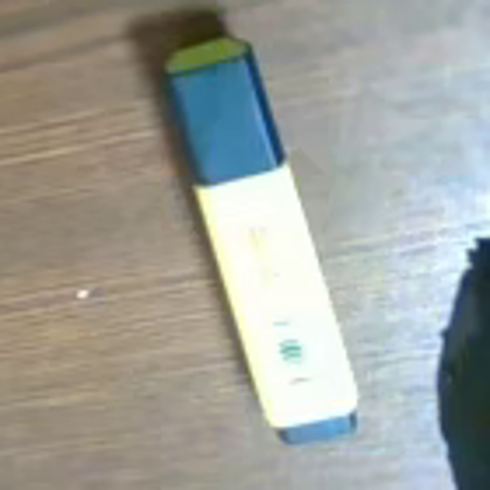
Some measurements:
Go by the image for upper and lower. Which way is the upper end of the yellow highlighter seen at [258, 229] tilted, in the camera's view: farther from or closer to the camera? closer
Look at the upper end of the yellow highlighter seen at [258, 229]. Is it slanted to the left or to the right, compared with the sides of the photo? left
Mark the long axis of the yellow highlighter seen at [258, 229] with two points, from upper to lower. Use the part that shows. [203, 42] and [318, 438]
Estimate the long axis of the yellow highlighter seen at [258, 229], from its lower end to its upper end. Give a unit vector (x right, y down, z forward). [-0.22, -0.85, -0.48]
